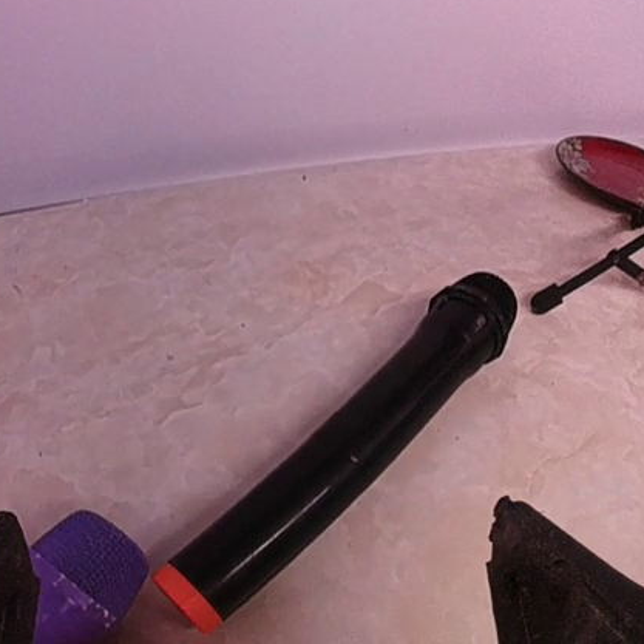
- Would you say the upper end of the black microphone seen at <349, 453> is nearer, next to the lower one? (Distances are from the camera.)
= no
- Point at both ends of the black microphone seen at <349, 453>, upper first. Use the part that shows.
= <503, 280> and <179, 609>
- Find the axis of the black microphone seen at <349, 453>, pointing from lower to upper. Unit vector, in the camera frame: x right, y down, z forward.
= [0.65, -0.54, 0.53]
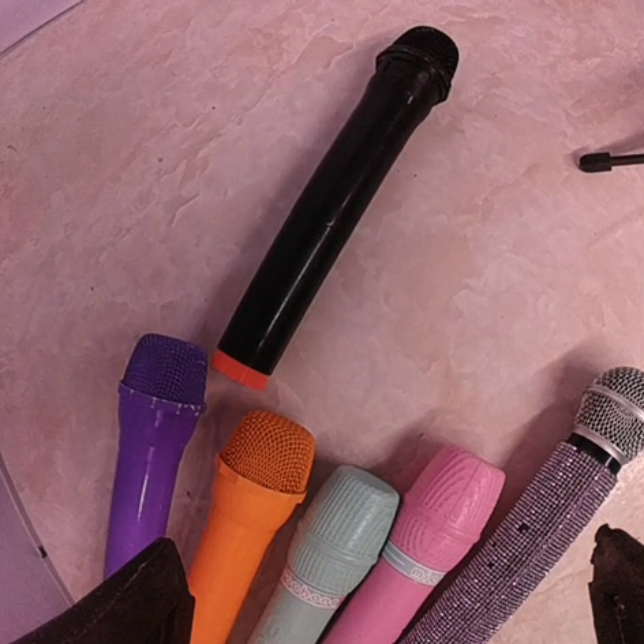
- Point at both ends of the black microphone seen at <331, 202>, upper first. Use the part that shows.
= <440, 31> and <234, 379>
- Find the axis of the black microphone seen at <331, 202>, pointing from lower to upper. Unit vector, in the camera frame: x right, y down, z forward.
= [0.47, -0.88, 0.04]
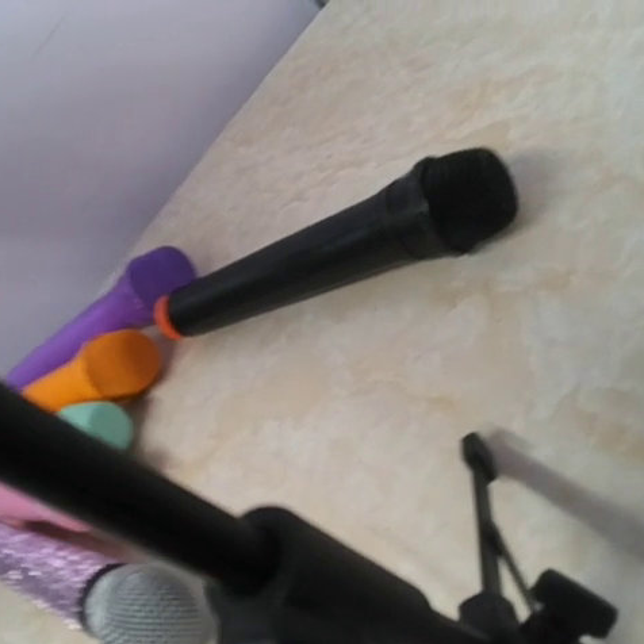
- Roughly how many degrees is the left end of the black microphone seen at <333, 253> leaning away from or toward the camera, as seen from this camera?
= away by 39°
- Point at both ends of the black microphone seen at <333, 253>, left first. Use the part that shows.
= <158, 327> and <512, 180>
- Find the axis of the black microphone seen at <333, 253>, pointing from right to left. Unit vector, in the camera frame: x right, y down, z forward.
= [-0.74, 0.25, 0.63]
